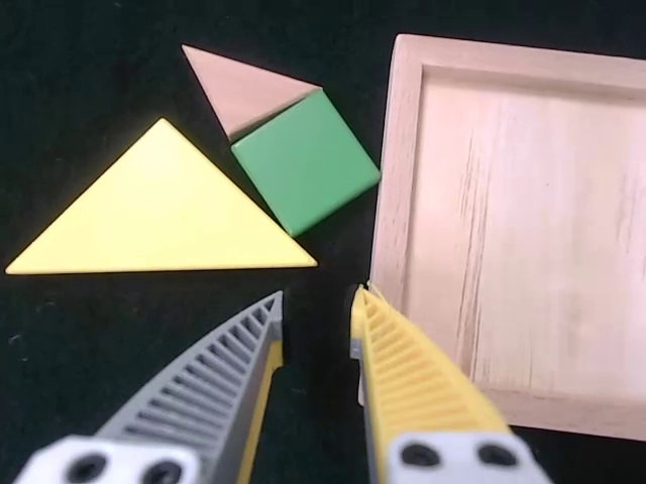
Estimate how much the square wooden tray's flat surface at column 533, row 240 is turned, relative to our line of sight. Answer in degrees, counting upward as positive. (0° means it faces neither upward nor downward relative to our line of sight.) 9
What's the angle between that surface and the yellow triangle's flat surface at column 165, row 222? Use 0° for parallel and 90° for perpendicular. 1 degree
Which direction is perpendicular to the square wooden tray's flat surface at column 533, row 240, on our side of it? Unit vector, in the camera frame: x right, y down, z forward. x=0.00, y=-0.15, z=-0.99
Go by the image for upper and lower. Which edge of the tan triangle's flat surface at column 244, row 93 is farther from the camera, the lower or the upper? the upper edge
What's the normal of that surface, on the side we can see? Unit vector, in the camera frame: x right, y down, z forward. x=-0.02, y=-0.20, z=-0.98
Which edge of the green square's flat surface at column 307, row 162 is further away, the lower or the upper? the upper edge
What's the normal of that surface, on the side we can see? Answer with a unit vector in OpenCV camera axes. x=0.01, y=-0.14, z=-0.99
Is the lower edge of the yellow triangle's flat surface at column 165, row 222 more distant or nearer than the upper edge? nearer
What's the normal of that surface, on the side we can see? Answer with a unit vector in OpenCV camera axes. x=-0.01, y=-0.14, z=-0.99
